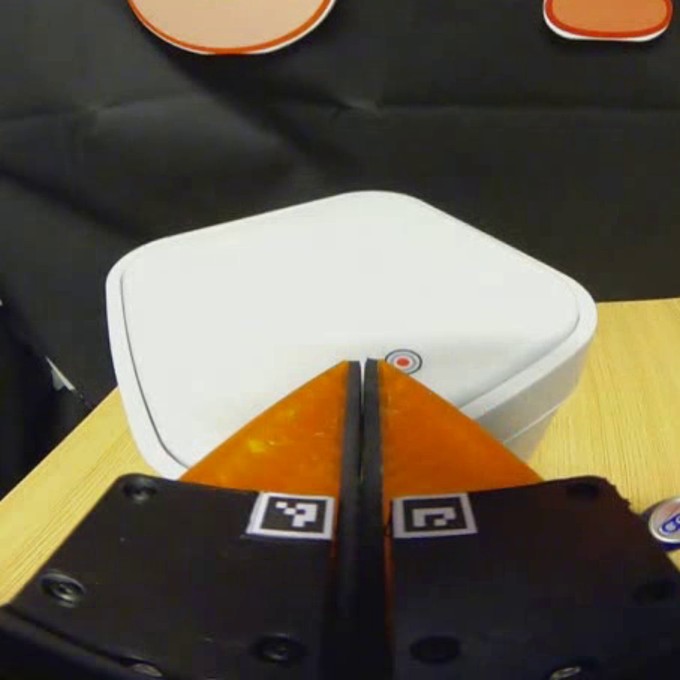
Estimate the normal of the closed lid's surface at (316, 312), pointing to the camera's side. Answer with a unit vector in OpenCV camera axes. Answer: x=-0.04, y=-0.69, z=-0.72
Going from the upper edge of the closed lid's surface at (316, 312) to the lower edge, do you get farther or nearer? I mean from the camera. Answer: nearer
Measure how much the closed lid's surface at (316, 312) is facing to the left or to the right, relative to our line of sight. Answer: 5° to the left
